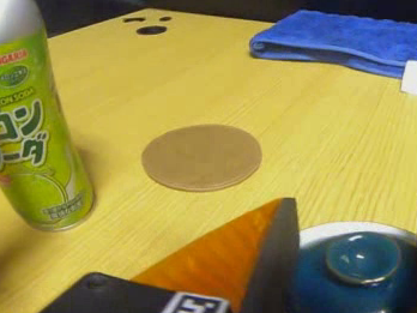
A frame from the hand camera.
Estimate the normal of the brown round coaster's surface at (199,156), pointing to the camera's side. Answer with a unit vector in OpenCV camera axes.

[-0.09, -0.81, -0.58]

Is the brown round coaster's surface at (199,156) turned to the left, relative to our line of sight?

yes

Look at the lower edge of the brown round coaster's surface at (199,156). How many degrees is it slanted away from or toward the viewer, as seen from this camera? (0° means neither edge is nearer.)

55 degrees toward

